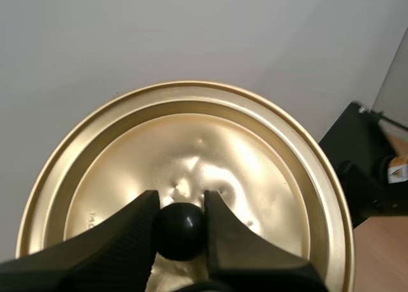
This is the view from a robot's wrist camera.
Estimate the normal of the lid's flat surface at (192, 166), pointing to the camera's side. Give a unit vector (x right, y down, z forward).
[-0.04, -0.19, -0.98]
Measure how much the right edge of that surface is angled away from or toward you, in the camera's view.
toward me by 5°
